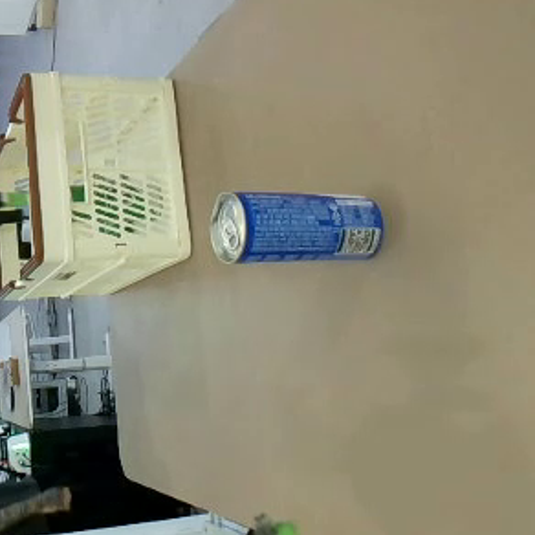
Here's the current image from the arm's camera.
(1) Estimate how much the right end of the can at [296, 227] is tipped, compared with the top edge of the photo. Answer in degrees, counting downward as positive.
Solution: 2
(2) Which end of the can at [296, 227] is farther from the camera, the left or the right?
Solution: The right end
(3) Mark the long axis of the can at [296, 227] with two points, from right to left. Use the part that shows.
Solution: [381, 231] and [211, 225]
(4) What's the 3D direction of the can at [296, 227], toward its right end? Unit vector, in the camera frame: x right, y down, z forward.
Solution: (0.91, 0.00, 0.42)
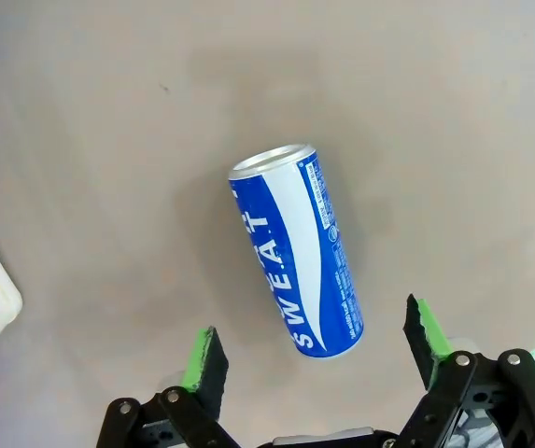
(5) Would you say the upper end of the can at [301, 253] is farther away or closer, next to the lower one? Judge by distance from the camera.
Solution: Closer
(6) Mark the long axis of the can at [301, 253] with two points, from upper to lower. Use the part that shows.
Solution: [269, 150] and [332, 356]
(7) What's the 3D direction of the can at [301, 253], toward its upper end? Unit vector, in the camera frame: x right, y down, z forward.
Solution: (-0.30, -0.90, -0.32)
